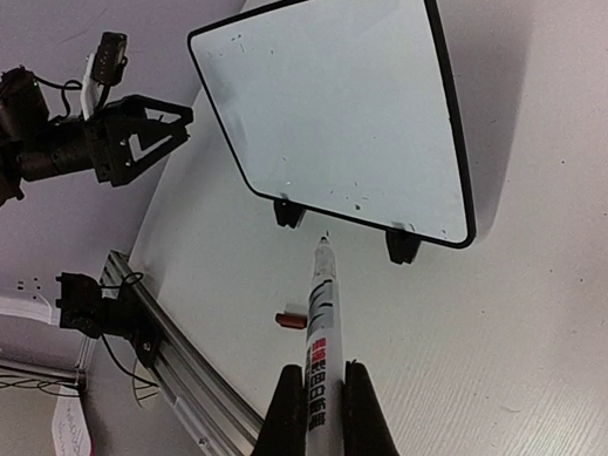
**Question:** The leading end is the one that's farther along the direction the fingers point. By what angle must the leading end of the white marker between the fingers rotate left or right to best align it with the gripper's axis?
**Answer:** turn it 1° left

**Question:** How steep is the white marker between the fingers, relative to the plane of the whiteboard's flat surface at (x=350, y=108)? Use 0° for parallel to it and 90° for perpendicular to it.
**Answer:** 45°

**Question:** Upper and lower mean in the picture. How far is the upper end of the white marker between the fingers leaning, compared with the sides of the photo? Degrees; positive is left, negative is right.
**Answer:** -1

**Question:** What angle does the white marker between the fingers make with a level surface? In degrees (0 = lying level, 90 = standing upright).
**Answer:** 33°

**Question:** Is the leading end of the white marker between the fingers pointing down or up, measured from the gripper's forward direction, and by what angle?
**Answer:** 8° down

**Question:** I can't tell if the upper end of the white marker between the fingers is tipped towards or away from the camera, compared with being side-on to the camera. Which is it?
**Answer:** away

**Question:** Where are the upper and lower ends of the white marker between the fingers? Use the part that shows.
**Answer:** (x=327, y=237) and (x=322, y=455)

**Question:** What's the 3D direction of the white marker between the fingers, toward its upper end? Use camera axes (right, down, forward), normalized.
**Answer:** (0.06, -0.44, 0.90)

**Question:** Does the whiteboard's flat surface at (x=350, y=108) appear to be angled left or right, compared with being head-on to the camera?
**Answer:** left

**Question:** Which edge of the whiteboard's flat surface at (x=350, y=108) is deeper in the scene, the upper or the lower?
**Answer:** lower

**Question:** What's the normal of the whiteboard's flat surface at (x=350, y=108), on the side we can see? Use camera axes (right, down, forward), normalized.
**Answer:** (-0.66, 0.59, -0.46)

